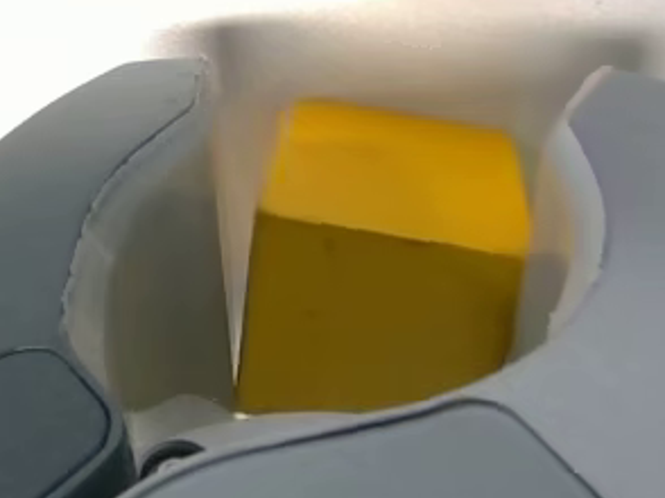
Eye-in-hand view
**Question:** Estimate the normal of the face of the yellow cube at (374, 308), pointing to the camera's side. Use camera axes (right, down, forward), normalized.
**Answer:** (-0.02, 0.43, -0.90)

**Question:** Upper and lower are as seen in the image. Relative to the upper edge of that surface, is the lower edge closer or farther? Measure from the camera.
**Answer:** farther

